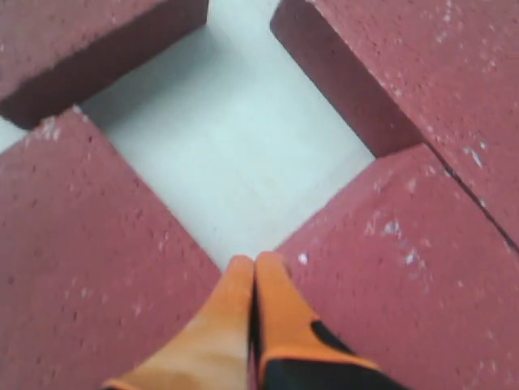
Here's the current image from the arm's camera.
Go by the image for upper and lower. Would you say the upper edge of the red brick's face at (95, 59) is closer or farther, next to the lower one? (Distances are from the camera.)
closer
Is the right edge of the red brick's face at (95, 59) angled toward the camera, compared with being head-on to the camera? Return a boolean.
false
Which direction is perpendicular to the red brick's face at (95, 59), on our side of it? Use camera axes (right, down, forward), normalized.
(0.64, 0.77, 0.02)
